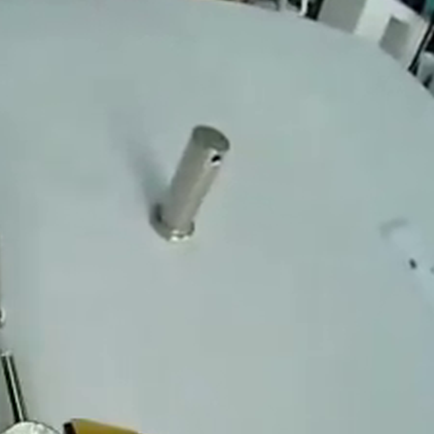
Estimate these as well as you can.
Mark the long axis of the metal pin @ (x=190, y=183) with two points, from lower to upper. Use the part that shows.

(x=164, y=237) and (x=215, y=129)

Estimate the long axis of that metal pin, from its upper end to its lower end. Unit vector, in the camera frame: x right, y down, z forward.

[-0.41, 0.66, 0.63]

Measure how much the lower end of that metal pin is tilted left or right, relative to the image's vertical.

25° left.

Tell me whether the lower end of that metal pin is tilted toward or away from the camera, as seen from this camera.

Away.

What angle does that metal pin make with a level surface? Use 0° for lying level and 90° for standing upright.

88°.

